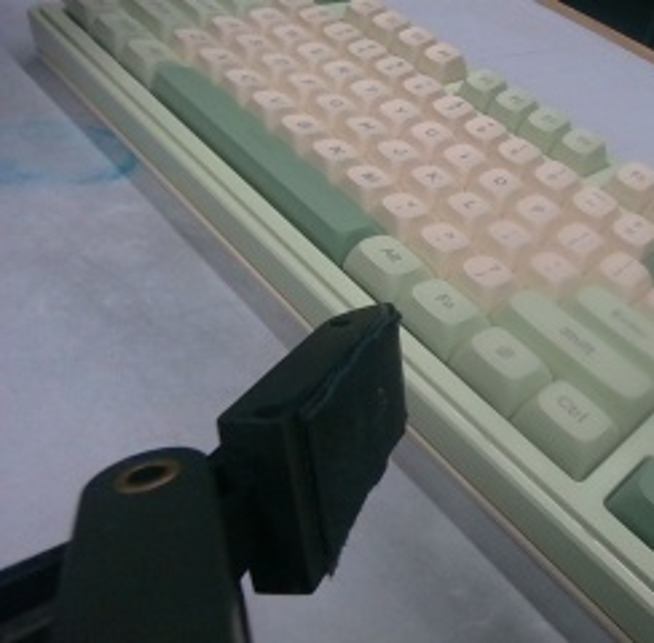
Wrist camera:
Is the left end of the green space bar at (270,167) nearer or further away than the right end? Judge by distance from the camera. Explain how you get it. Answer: Ends: left (158,68); right (362,249)
Axis, right to left (right, down, forward): x=-0.55, y=-0.59, z=0.59
Result: Further away.
